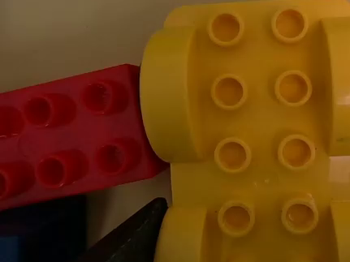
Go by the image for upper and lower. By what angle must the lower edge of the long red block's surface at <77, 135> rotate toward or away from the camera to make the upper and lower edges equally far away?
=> Turn it toward the camera by 4 deg.
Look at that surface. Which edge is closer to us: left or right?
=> The right edge.
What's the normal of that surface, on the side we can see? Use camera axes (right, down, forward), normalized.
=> (-0.26, 0.06, -0.96)
